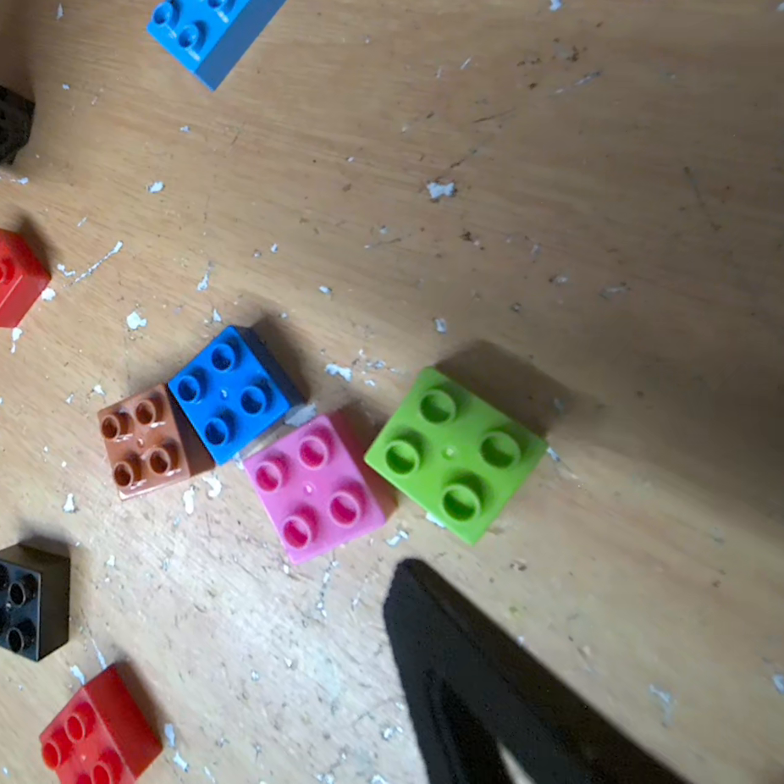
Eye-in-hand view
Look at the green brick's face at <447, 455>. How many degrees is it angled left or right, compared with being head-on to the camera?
left by 6 degrees
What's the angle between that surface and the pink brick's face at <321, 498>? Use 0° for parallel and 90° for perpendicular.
1 degree
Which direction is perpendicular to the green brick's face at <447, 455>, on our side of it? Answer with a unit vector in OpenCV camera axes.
[-0.16, 0.02, -0.99]
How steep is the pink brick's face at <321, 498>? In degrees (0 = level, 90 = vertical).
1 degree
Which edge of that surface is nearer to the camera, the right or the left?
the right edge
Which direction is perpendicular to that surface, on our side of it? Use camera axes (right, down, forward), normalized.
[-0.16, 0.03, -0.99]
